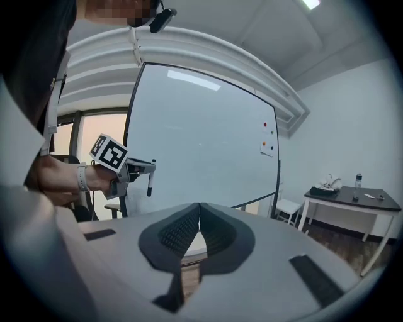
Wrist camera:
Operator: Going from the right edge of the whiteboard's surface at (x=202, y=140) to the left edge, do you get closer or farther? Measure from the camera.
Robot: closer
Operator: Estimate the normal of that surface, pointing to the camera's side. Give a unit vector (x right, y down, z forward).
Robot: x=0.36, y=0.02, z=-0.93
